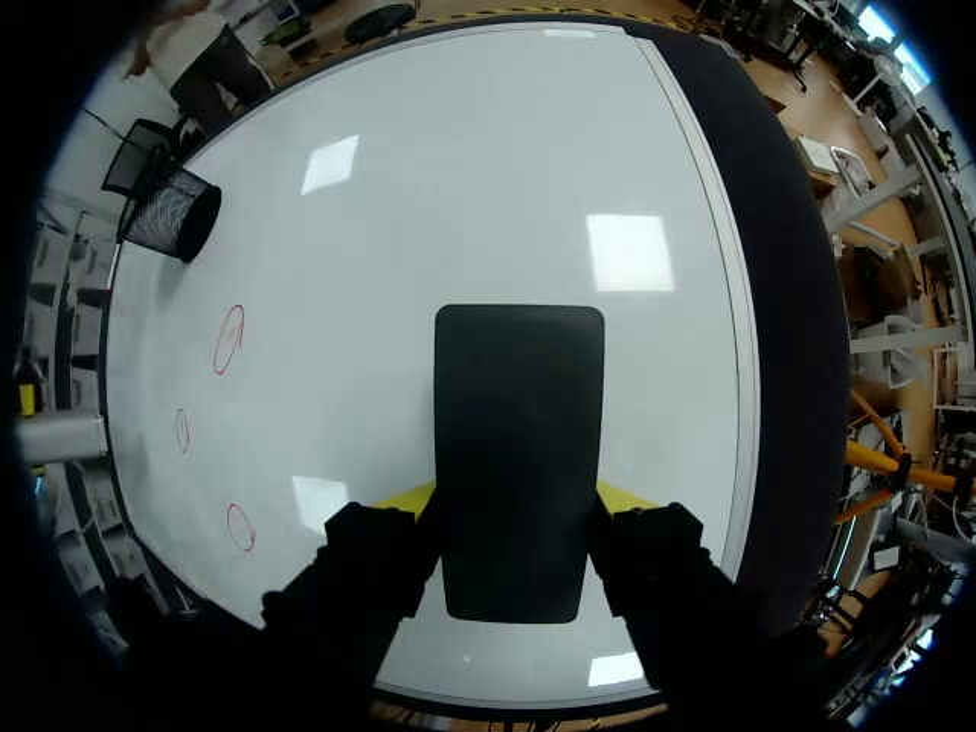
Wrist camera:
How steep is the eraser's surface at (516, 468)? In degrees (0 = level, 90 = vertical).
4 degrees
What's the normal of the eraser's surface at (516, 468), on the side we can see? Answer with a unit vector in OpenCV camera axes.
x=-0.08, y=0.01, z=-1.00
